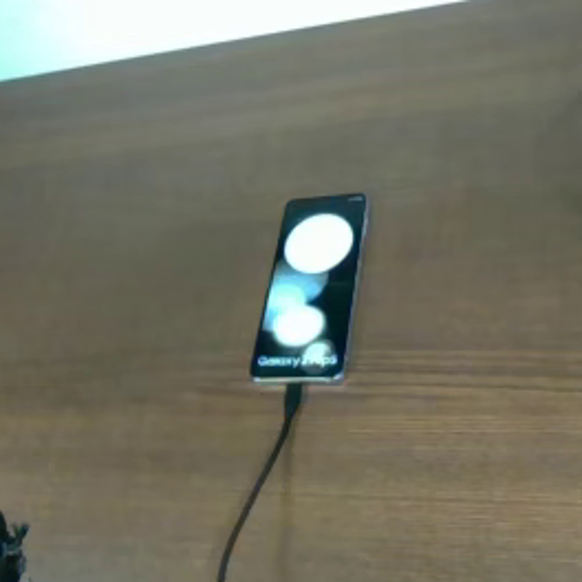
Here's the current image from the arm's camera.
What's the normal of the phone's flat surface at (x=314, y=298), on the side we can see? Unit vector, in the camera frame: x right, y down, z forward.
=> [-0.34, -0.53, -0.78]
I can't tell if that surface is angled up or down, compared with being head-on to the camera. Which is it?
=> Up
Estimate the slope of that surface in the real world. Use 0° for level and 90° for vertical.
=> 1°
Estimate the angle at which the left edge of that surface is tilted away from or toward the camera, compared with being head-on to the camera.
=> 22° away
